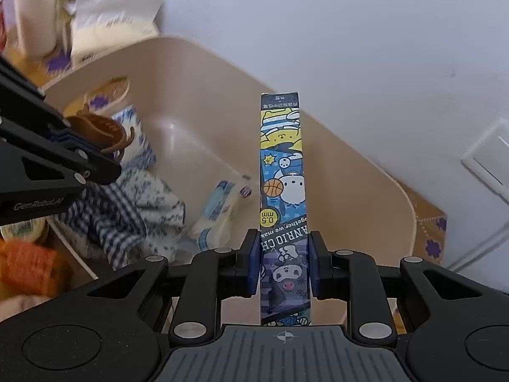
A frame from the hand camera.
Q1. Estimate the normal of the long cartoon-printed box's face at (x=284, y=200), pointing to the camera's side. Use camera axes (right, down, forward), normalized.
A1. (-0.13, -0.41, -0.90)

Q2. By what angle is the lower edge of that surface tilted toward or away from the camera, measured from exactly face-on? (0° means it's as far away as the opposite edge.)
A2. toward by 23 degrees

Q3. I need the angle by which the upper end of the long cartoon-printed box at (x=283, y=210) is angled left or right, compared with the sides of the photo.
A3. left by 1 degree

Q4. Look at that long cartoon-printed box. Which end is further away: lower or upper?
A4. upper

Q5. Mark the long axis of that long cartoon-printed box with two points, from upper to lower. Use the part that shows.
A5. (x=282, y=93) and (x=284, y=326)

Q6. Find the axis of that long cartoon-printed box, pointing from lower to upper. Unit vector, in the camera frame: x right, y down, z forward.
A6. (0.03, -0.91, 0.41)

